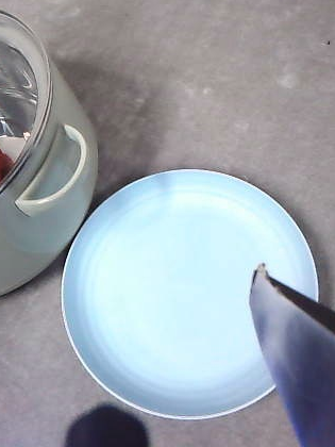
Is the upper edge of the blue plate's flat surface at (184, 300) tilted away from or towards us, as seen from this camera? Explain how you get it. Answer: Normal (right, down, forward): [-0.16, -0.38, -0.91]
Result: Away
